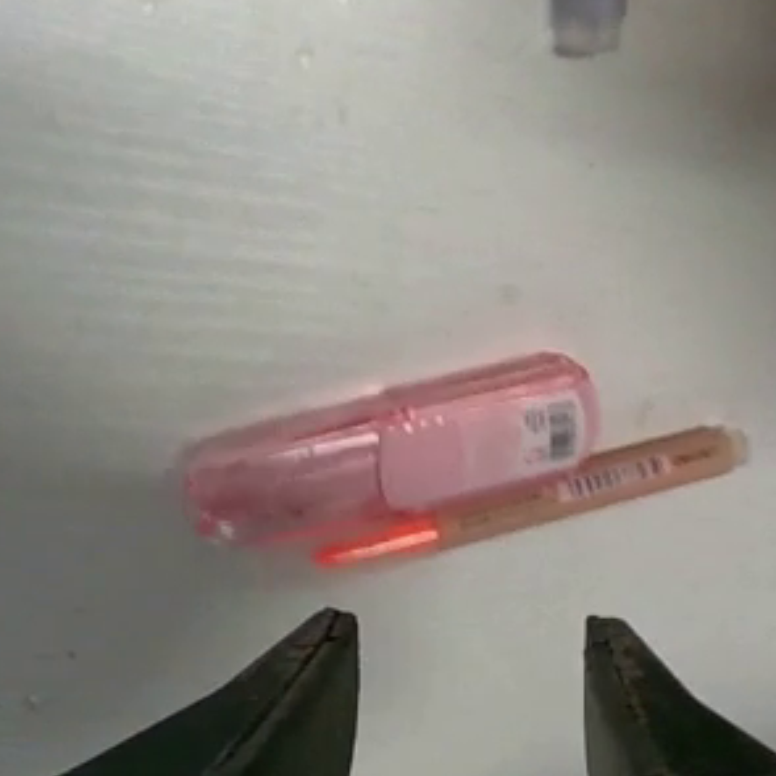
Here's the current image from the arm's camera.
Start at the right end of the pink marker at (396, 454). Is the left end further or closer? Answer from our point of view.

closer

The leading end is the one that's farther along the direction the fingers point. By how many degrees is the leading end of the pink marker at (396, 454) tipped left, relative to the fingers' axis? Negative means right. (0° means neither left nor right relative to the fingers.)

-68

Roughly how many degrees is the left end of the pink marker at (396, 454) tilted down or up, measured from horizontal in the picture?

down by 13 deg

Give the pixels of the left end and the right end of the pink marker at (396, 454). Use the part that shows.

(188, 504) and (597, 406)

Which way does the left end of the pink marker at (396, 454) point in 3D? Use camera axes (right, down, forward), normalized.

x=-0.95, y=0.22, z=-0.21

